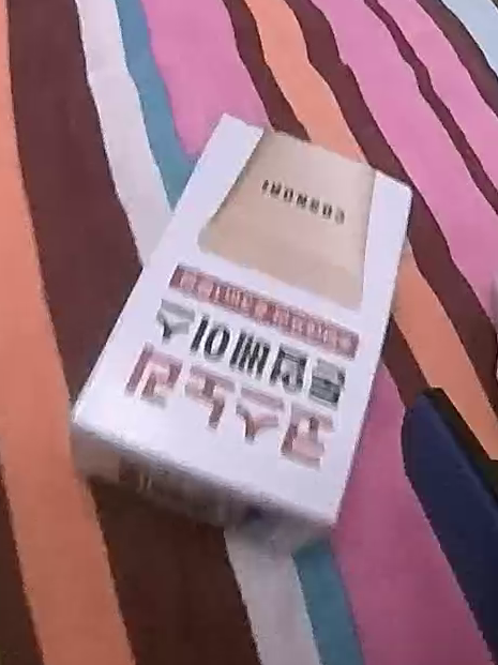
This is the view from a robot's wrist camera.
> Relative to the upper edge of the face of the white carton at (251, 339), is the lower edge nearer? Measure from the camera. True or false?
true
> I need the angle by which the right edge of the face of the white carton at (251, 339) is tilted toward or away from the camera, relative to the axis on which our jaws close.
away by 7 deg
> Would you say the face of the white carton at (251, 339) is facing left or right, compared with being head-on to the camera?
right
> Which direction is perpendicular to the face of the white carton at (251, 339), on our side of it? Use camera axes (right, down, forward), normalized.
(0.23, -0.43, -0.87)
